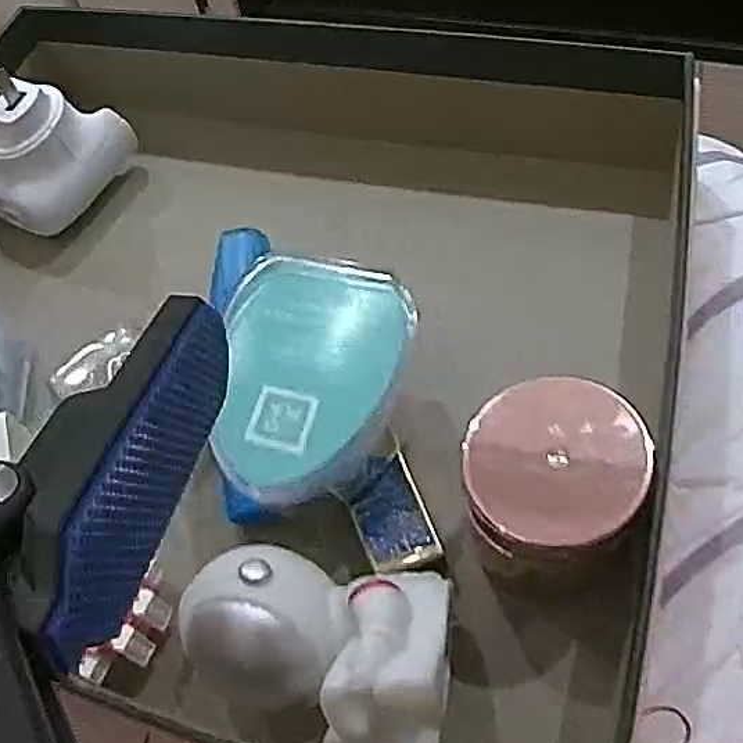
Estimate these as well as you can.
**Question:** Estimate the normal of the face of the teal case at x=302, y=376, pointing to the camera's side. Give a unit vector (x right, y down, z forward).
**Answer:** (-0.18, -0.37, -0.91)

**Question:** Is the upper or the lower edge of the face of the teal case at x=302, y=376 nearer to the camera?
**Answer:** lower

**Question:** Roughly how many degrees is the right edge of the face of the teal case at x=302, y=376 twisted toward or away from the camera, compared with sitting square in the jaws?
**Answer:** toward by 4 degrees

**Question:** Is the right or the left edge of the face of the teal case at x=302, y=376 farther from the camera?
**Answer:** left

